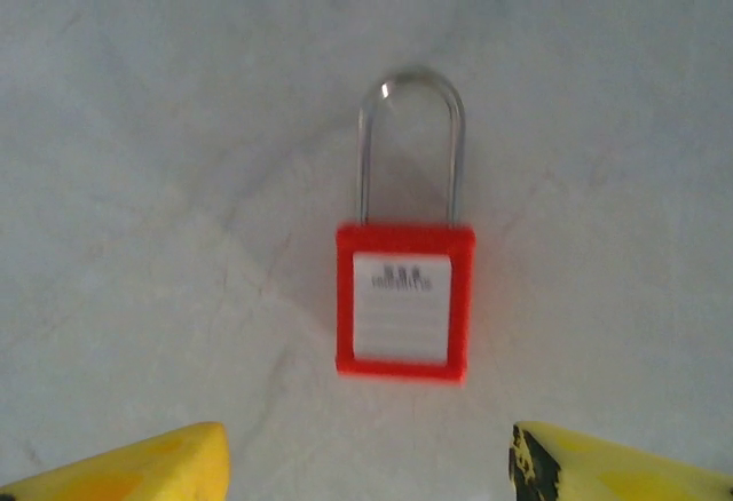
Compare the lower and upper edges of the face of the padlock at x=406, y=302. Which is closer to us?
upper

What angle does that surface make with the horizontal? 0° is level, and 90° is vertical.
2 degrees

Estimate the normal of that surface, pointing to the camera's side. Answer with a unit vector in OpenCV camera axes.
x=-0.12, y=0.19, z=-0.97

